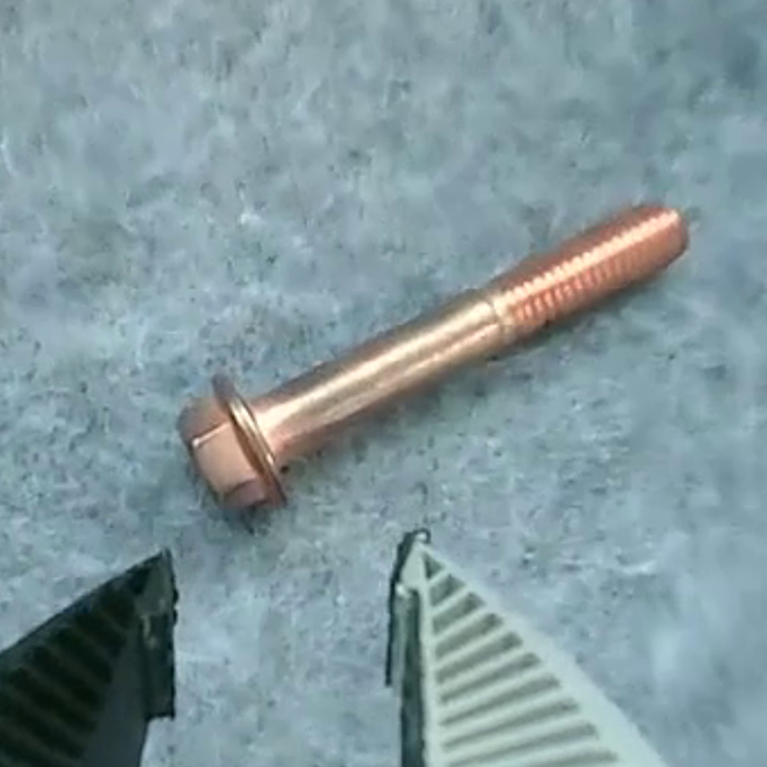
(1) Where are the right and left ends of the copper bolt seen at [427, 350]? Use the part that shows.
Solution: [686, 221] and [195, 466]
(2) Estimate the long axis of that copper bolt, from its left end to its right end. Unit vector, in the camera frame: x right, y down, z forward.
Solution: (0.88, -0.44, 0.19)
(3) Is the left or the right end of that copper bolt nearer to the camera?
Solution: left
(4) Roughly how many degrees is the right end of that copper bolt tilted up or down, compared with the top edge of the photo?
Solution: 27 degrees up
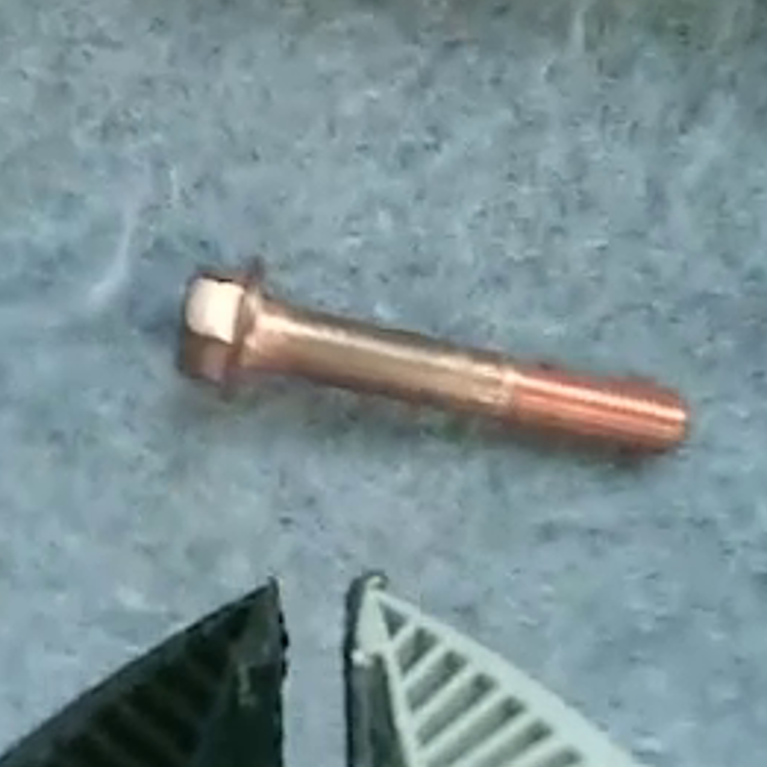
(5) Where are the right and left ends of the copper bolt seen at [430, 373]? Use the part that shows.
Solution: [686, 433] and [181, 315]
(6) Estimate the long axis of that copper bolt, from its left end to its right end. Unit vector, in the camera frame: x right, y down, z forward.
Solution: (0.97, 0.23, 0.08)
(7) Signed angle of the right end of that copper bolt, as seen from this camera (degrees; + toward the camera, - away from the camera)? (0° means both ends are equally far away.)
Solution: -7
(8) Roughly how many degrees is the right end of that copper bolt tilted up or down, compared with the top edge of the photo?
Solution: 13 degrees down
